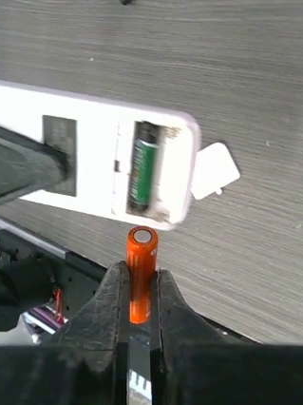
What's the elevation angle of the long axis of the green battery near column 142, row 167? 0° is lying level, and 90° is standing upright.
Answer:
6°
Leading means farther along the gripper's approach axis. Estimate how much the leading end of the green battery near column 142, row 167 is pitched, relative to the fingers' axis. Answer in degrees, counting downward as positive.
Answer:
-67
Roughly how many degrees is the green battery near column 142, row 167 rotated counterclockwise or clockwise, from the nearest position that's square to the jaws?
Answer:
8° clockwise
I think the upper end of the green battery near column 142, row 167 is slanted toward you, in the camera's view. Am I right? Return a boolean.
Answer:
true
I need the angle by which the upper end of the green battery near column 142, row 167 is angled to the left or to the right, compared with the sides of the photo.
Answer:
7° to the right
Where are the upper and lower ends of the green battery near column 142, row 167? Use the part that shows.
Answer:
column 148, row 122 and column 137, row 212
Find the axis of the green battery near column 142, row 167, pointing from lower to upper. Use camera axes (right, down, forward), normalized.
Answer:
[0.13, -0.91, -0.40]
